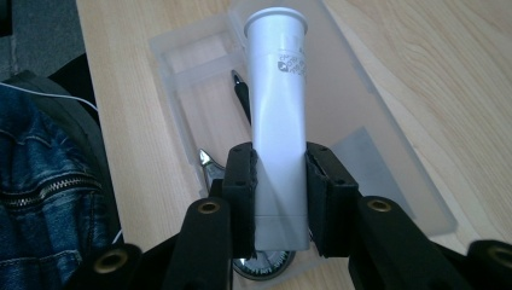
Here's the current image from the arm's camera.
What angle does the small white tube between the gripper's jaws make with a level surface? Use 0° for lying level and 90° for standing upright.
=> 9 degrees.
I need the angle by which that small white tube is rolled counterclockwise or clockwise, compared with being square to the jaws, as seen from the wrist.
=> 2 degrees counterclockwise.
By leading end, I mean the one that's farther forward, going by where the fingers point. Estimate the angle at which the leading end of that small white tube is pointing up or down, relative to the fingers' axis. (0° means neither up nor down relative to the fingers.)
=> 65 degrees up.
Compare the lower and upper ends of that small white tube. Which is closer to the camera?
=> The lower end.
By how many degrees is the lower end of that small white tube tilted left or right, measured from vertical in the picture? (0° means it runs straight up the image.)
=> 2 degrees right.
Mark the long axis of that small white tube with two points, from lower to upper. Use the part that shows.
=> 283,249 and 273,7
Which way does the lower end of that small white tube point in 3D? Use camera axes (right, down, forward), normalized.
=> x=0.03, y=0.99, z=-0.12
